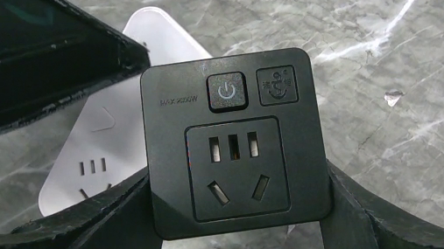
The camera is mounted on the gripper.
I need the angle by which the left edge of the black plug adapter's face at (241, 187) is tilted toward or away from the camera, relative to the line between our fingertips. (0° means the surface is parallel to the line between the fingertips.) 2 degrees toward
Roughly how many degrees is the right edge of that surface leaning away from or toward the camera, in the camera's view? 1 degree toward
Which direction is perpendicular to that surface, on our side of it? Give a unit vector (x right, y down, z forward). (-0.07, -0.11, -0.99)
